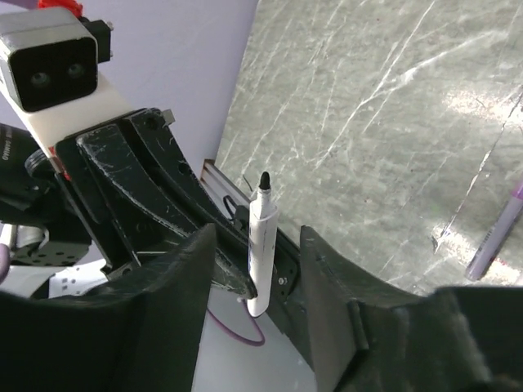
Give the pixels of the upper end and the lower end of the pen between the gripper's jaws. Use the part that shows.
[263, 171] and [260, 317]

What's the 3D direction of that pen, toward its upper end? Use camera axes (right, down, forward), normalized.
[0.01, -0.77, -0.64]

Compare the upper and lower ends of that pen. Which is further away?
lower

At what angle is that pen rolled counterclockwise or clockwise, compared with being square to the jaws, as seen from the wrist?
clockwise by 2 degrees

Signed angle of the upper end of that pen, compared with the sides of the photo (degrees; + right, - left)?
1

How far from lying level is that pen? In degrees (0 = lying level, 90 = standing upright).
24 degrees

